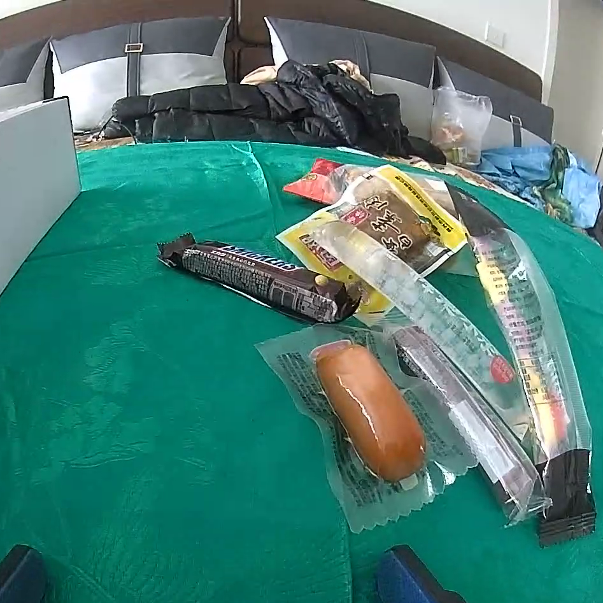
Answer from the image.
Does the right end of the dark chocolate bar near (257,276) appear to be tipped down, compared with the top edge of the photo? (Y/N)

Y

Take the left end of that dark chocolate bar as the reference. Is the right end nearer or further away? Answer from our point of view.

nearer

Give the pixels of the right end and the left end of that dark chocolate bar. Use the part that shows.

(354,317) and (158,244)

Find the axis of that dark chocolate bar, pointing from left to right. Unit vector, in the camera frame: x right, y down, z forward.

[0.88, 0.36, -0.31]

